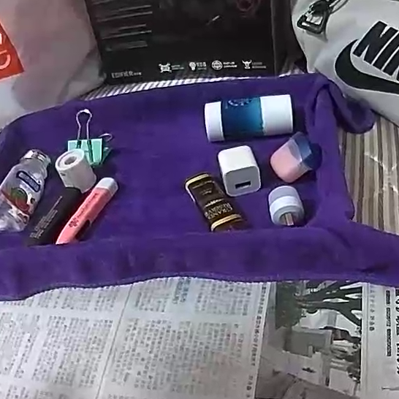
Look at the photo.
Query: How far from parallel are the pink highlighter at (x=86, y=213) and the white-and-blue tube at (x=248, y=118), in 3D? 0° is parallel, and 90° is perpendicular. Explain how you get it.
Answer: Ends: upper (x=114, y=180); lower (x=59, y=246)
Axis, lower to upper (right, down, forward): x=0.47, y=-0.65, z=0.60
Other ends: right (x=293, y=114); left (x=204, y=124)
Other axis, left to right: x=0.98, y=-0.13, z=-0.15
Result: 63°
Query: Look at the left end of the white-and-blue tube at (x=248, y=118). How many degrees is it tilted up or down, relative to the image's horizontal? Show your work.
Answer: Ends: left (x=204, y=124); right (x=293, y=114)
Result: down by 7°
